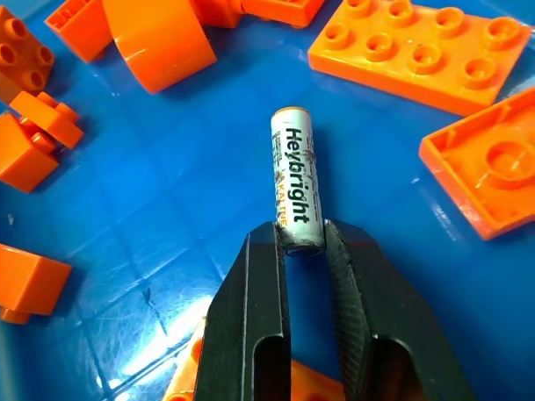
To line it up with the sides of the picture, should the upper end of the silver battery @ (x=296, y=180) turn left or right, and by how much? turn it 6° right
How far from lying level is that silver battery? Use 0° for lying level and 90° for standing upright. 1°
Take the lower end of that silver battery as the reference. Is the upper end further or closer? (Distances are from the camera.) further
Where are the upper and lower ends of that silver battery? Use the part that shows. (x=289, y=107) and (x=303, y=250)
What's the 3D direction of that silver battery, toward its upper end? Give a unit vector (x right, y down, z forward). (-0.06, -0.90, 0.43)
